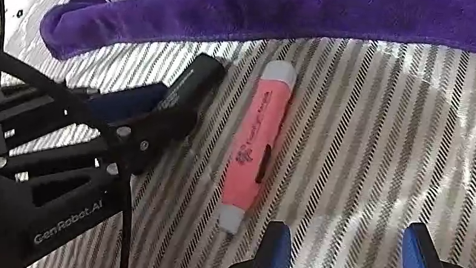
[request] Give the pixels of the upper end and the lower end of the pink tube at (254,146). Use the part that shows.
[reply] (284,60) and (228,233)
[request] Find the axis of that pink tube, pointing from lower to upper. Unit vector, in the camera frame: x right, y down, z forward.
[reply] x=0.32, y=-0.90, z=0.30
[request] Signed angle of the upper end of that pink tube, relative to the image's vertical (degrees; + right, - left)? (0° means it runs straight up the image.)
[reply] 18
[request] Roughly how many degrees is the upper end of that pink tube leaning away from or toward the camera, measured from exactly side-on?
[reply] Away from the camera by 18°
